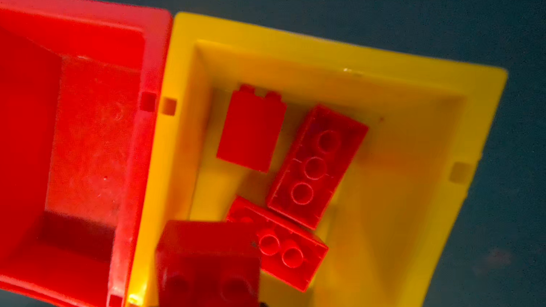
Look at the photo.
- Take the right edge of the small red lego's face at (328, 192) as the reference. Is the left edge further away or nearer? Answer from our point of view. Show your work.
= Normal (right, down, forward): [0.16, -0.02, -0.99]
Result: Nearer.
